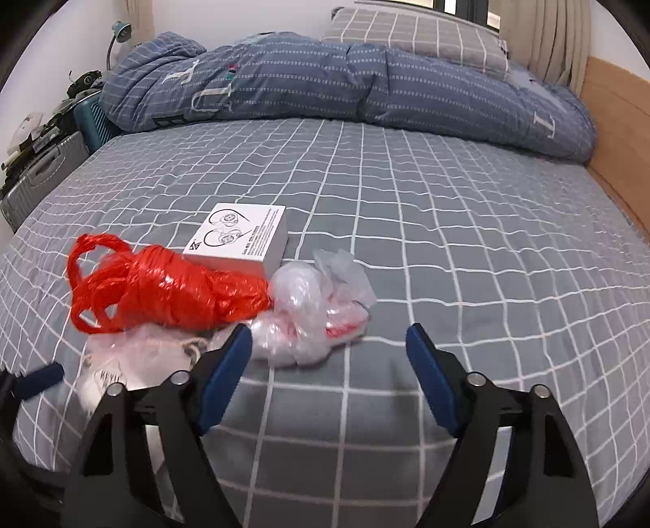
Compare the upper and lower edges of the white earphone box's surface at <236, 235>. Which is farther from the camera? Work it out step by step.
Normal (right, down, forward): (0.03, -0.69, -0.72)
Result: Upper.
